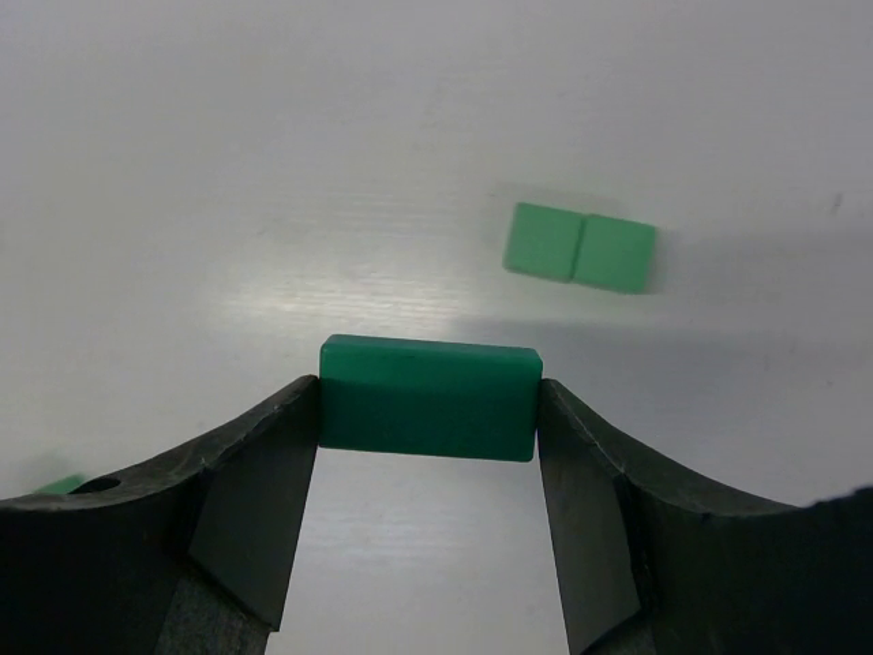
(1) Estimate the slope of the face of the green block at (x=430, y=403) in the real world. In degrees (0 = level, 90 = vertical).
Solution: 12°
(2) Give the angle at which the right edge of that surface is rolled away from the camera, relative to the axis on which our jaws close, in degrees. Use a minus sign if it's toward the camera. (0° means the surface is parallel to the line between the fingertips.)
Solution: 0
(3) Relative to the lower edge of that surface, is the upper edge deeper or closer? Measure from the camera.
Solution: closer
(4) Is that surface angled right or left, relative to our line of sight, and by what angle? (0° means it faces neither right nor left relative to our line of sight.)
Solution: 3° left
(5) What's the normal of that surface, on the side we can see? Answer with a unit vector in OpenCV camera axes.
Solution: (-0.04, 0.20, -0.98)
